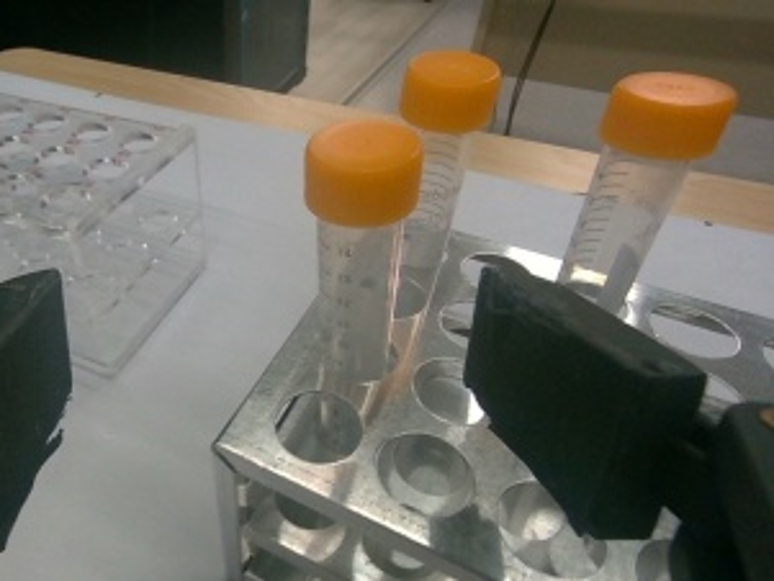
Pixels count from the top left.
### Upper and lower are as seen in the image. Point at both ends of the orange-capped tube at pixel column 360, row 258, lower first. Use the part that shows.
column 355, row 390 and column 364, row 121

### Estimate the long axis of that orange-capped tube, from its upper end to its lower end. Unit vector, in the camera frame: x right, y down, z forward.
x=-0.05, y=0.73, z=0.69

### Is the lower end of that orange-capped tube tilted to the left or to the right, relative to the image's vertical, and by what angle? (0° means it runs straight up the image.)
left by 2°

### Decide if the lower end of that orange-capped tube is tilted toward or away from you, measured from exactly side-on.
away

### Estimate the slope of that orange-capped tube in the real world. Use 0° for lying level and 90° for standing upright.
84°

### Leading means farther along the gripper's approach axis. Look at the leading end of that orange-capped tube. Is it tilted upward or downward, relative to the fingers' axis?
down

